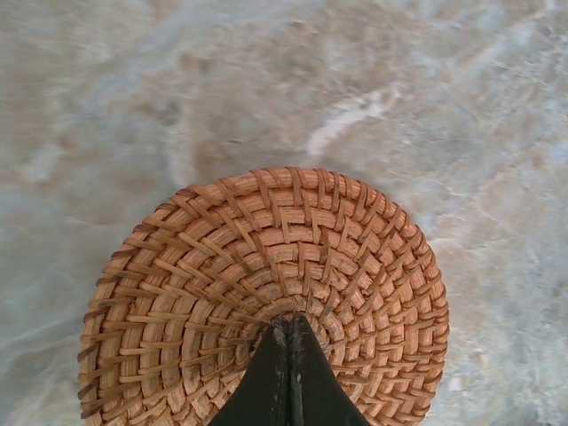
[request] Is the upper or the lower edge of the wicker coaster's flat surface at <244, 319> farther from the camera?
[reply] The lower edge.
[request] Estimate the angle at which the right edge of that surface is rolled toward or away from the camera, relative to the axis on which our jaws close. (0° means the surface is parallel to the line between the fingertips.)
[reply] 13° away from the camera.
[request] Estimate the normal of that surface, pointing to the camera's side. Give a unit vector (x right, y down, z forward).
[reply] x=0.21, y=0.14, z=-0.97
